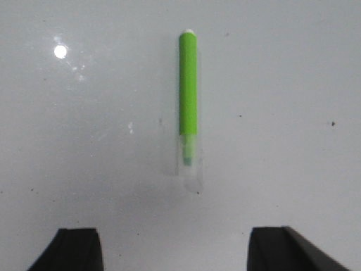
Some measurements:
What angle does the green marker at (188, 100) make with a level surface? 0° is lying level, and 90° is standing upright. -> 3°
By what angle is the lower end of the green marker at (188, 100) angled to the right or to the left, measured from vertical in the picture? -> 0°
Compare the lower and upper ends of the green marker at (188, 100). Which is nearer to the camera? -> lower
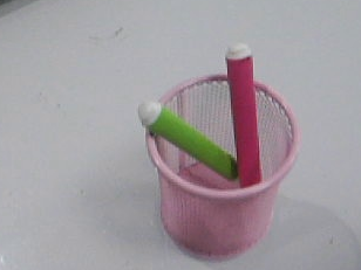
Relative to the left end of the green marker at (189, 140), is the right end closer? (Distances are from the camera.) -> no
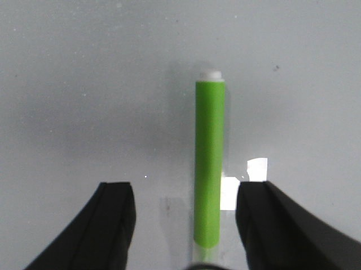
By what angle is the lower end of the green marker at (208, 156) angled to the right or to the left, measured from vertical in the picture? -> left by 2°
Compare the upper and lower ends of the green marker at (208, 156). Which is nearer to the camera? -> upper
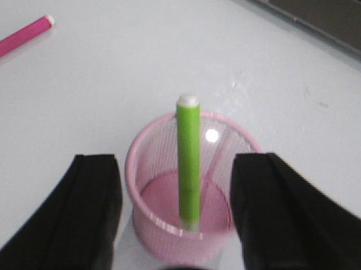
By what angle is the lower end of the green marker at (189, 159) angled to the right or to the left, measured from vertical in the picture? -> right by 1°
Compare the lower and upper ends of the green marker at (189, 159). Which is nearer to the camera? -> upper
